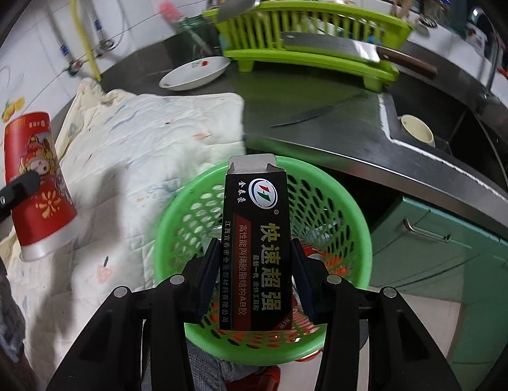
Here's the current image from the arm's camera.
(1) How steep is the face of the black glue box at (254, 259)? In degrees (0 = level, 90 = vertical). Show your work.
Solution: Normal (right, down, forward): [-0.05, -0.50, -0.86]
Up: [-0.11, -0.53, -0.84]
Result: 4°
